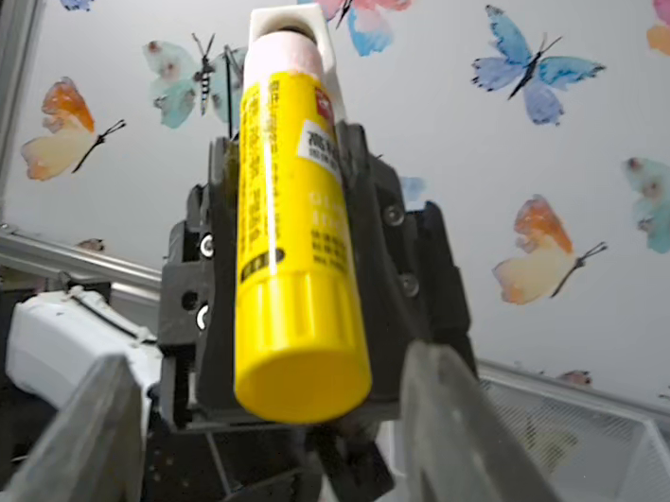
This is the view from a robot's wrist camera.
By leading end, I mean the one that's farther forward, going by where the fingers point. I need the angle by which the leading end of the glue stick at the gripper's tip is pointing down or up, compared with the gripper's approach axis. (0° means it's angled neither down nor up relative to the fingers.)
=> 11 degrees up.
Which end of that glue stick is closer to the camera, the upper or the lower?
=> Lower.
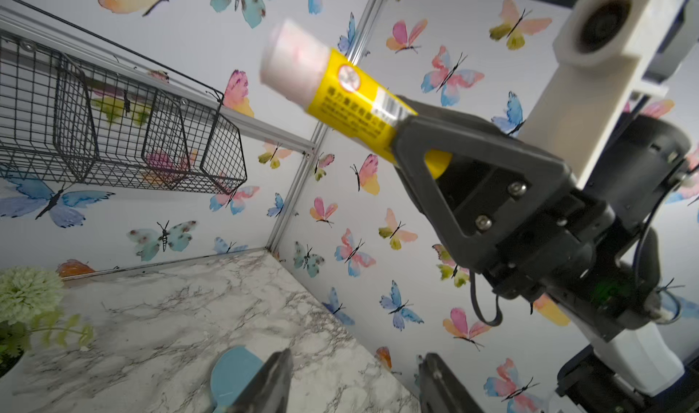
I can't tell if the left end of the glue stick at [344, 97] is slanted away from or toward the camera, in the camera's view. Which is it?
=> Toward.
